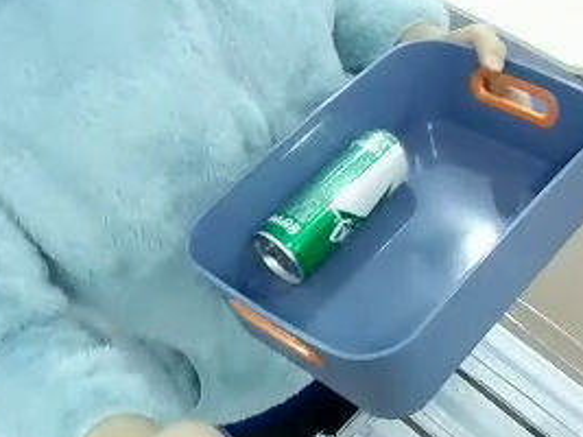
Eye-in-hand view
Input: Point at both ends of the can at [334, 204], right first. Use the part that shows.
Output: [400, 143] and [270, 267]
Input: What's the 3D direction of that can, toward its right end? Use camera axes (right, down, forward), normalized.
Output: x=0.68, y=-0.66, z=0.32
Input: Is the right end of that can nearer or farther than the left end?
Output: farther
